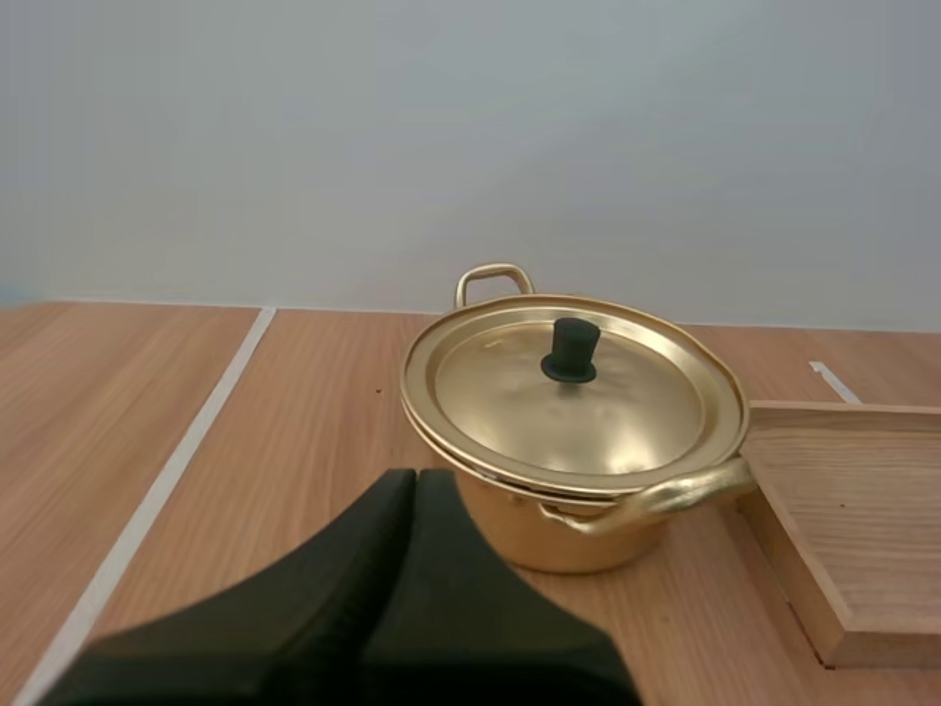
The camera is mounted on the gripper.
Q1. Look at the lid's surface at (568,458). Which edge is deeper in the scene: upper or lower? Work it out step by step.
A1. Normal (right, down, forward): (0.03, -0.85, -0.52)
Result: The upper edge.

